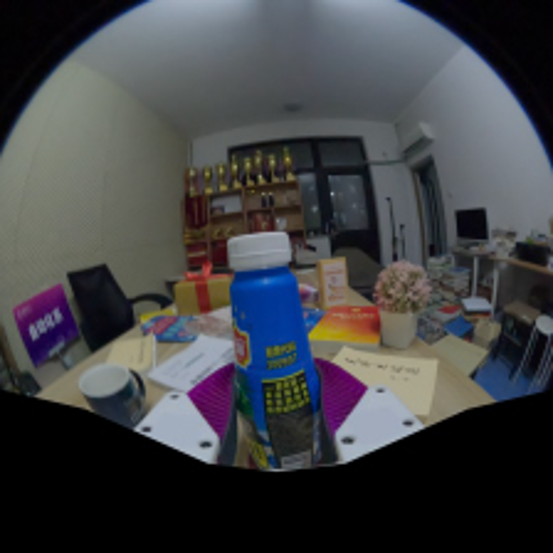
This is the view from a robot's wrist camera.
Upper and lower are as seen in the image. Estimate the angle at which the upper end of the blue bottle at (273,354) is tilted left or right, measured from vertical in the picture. left by 7°
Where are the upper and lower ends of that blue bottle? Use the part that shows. (260,233) and (288,469)
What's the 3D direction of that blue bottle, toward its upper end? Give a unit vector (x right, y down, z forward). (-0.11, -0.99, 0.07)
